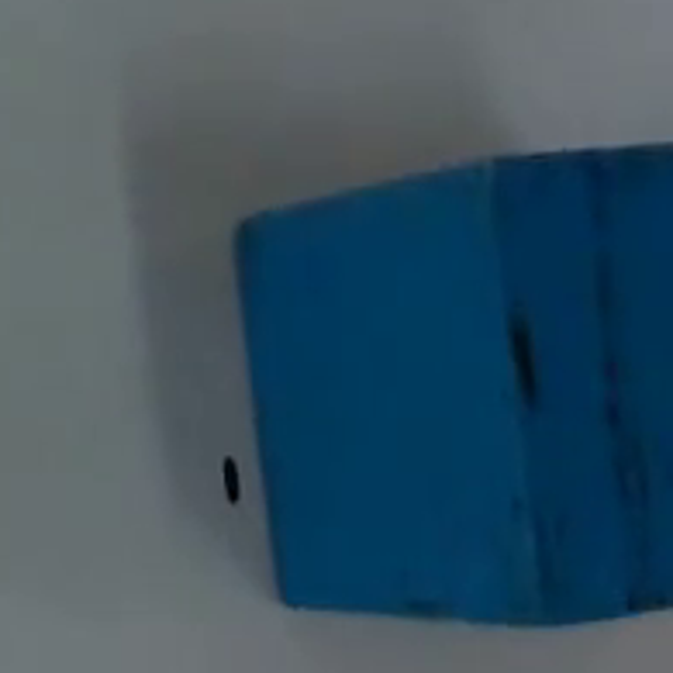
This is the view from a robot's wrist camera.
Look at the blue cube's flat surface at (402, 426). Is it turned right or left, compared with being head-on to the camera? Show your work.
Normal (right, down, forward): (-0.86, 0.09, -0.50)
Result: left
